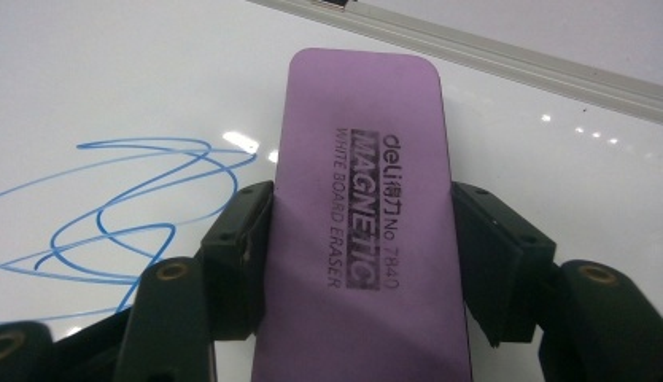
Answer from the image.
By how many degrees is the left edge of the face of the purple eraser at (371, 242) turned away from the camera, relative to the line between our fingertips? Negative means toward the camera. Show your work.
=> Normal (right, down, forward): x=-0.04, y=-0.36, z=-0.93
Line between the fingertips: x=1.00, y=0.01, z=0.02
Result: 4
